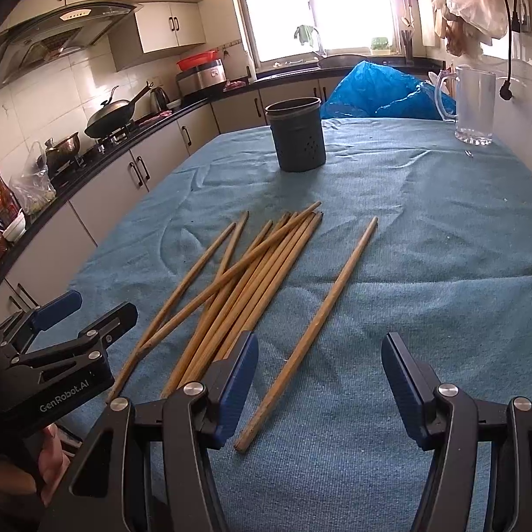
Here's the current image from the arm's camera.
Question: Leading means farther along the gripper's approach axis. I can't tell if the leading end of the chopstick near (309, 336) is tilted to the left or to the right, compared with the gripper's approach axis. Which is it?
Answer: right

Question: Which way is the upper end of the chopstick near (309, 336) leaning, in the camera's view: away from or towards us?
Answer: away

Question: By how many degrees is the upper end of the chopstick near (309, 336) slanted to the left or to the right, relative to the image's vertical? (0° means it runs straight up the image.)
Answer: 31° right

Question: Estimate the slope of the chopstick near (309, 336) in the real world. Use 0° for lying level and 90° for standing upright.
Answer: 2°

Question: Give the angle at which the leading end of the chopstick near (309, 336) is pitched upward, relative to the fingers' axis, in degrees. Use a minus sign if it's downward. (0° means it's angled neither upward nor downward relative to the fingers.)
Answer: 33

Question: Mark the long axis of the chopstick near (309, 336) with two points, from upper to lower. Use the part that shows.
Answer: (377, 217) and (237, 451)

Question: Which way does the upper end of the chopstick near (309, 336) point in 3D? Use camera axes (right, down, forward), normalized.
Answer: [0.56, -0.65, 0.51]

